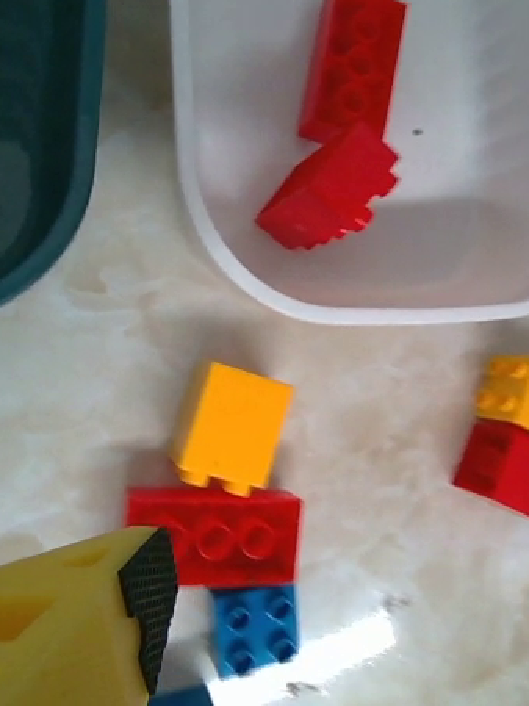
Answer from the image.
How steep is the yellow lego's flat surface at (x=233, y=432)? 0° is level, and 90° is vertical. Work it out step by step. Normal (right, down, forward): [0.26, 0.01, -0.96]
Up: [0.27, 0.01, -0.96]
Result: 1°
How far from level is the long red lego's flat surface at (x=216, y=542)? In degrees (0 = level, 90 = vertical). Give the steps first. Normal (right, down, forward): [0.29, -0.02, -0.96]
Up: [0.27, 0.01, -0.96]
Result: 2°
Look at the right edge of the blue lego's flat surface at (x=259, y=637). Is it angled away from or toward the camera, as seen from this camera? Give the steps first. Normal (right, down, forward): [0.22, 0.00, -0.97]
Result: away
